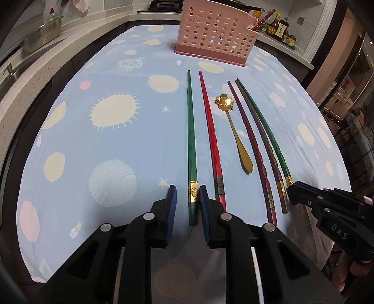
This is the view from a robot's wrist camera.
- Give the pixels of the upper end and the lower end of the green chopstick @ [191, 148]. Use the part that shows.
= [188, 70] and [193, 226]
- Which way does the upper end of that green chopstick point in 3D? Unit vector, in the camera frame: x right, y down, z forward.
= x=-0.01, y=-0.87, z=0.49
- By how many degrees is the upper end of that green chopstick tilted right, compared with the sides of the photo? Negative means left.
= -2
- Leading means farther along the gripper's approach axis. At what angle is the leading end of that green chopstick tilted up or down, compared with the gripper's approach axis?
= up by 45°
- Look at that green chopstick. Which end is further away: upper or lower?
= the upper end
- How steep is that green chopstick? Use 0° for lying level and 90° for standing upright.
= 0°
